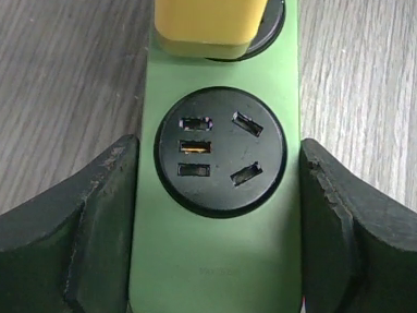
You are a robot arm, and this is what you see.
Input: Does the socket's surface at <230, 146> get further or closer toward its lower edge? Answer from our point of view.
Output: Closer.
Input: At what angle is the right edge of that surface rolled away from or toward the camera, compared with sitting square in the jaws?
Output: 5 degrees away.
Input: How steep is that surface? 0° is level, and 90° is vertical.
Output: 2 degrees.
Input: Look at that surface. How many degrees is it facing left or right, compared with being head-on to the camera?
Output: 6 degrees right.
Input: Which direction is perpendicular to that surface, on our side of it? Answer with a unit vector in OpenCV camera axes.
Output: [0.07, -0.20, -0.98]
